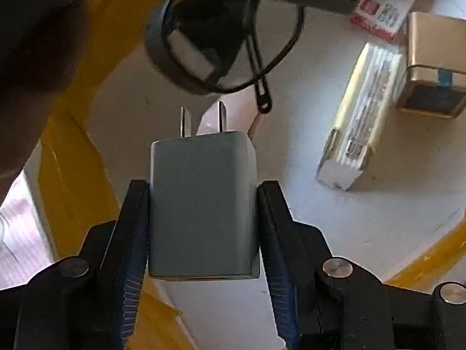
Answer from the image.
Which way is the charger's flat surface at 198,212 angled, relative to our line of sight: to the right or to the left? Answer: Left
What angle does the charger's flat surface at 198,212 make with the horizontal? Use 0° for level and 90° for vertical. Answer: 3°
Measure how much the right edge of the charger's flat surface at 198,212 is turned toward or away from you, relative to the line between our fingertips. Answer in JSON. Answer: {"direction": "toward", "degrees": 16}
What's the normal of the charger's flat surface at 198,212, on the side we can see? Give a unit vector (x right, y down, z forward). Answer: (-0.20, -0.22, -0.96)
